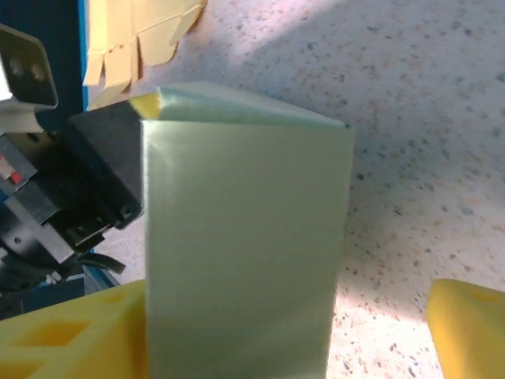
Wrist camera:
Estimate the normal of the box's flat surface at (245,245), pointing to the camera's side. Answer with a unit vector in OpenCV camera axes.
x=0.07, y=0.27, z=-0.96
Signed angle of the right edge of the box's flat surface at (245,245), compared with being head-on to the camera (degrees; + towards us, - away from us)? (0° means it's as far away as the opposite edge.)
-4
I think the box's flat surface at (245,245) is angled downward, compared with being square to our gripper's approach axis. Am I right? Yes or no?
No
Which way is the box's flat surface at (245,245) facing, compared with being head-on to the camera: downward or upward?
Down
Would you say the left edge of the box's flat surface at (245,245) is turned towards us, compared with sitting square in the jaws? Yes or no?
Yes
